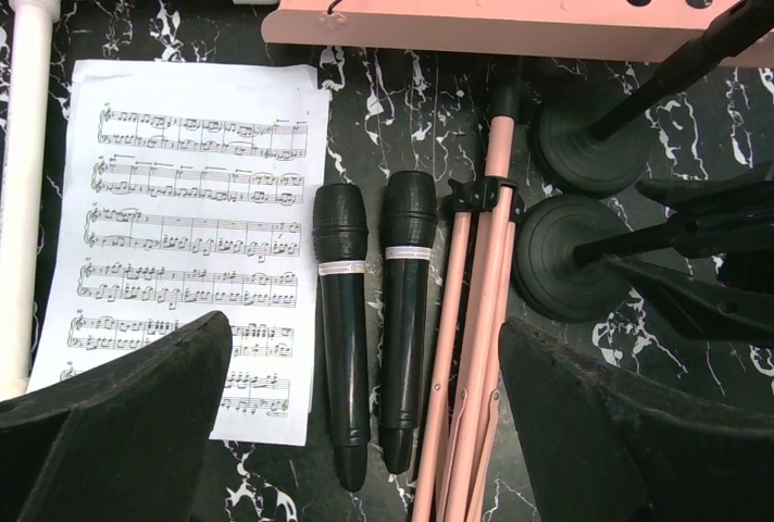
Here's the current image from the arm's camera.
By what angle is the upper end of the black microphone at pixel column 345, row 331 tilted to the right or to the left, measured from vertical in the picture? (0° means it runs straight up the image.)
To the left by 4 deg.
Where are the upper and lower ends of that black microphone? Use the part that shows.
column 335, row 184 and column 355, row 491
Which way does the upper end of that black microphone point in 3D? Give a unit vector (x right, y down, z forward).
x=-0.07, y=-1.00, z=0.05
